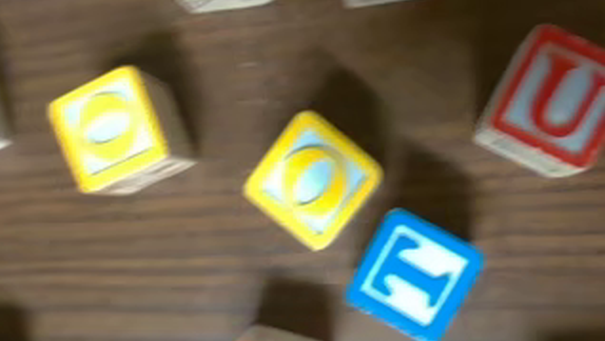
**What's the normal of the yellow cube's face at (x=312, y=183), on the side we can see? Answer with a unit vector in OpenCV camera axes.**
[-0.13, -0.06, -0.99]

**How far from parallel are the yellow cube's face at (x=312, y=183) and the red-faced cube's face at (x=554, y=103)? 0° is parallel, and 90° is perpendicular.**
0 deg.

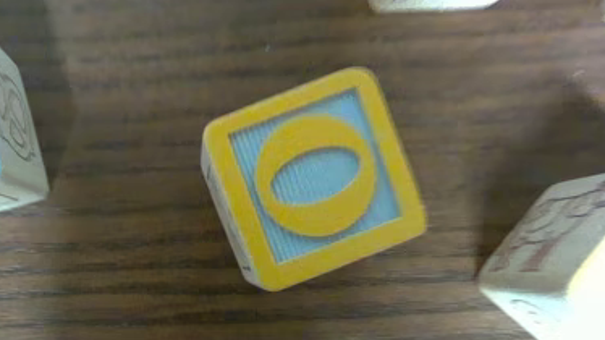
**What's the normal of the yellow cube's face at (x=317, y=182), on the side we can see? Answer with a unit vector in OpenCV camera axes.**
[0.21, -0.17, -0.96]

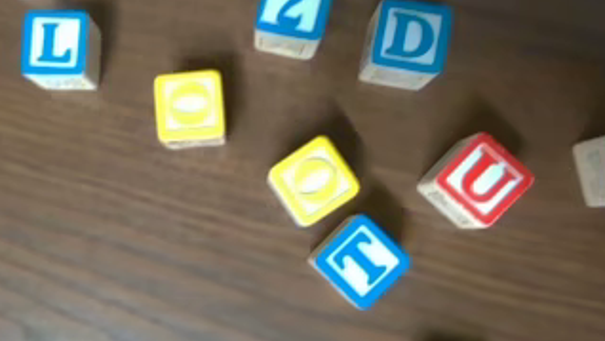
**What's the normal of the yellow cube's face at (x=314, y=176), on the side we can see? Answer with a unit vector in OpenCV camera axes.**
[0.10, -0.07, -0.99]

